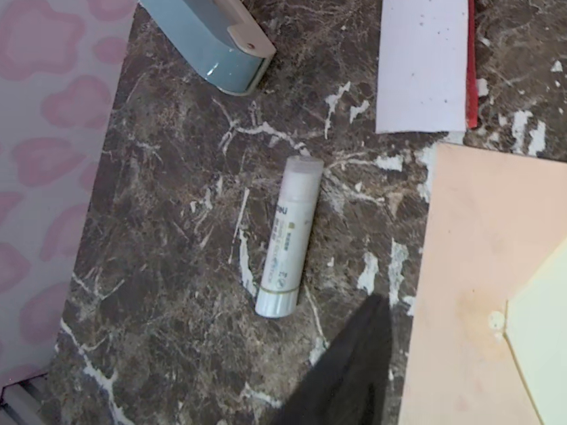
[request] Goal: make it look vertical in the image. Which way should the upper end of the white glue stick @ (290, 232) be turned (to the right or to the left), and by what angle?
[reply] Turn it 12 deg left.
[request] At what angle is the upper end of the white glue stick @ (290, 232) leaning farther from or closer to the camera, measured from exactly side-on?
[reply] 16 deg closer.
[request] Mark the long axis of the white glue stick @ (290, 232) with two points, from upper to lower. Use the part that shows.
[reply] (306, 156) and (273, 317)
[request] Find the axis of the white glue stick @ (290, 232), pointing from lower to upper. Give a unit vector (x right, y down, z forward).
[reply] x=0.13, y=-0.96, z=-0.25
